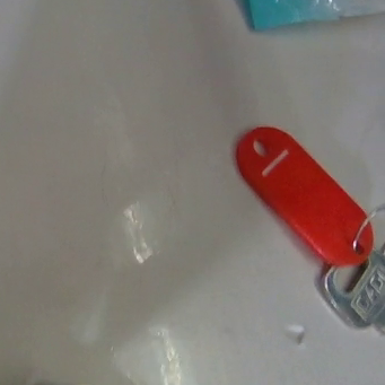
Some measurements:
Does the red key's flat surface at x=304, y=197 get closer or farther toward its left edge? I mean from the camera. closer
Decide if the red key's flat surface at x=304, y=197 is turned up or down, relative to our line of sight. up
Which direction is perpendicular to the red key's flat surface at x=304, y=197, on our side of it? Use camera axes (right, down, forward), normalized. x=0.46, y=-0.33, z=-0.82
